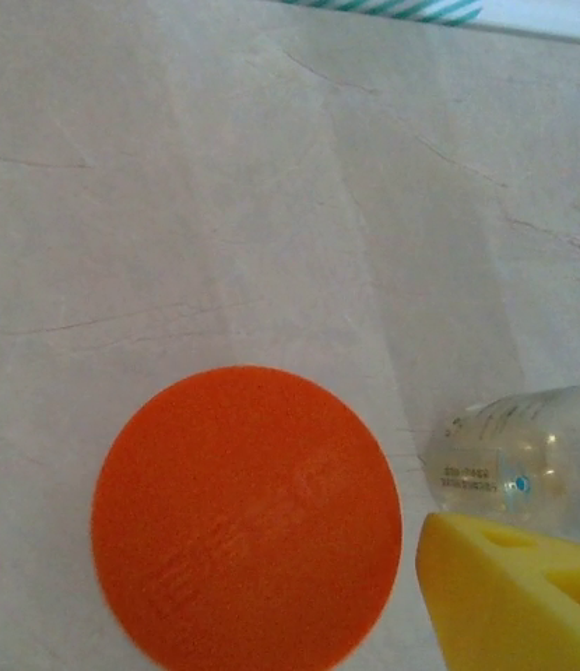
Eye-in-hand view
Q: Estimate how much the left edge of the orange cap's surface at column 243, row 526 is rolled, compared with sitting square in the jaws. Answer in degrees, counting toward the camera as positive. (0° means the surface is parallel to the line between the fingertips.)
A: 6
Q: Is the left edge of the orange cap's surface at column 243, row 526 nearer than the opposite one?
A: Yes.
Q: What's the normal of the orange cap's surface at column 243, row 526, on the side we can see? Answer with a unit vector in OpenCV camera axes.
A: [0.25, -0.26, -0.93]
